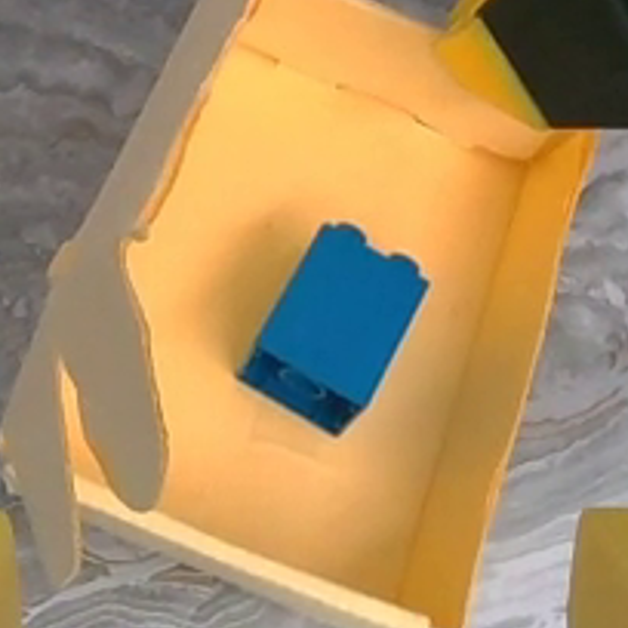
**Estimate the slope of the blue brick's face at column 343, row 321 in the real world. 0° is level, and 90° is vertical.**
4°.

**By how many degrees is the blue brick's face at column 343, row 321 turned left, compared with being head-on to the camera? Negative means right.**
-11

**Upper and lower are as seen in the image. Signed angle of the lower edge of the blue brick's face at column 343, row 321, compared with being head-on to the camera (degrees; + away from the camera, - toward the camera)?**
-16

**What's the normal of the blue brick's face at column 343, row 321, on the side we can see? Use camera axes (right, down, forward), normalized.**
x=0.16, y=-0.28, z=-0.95

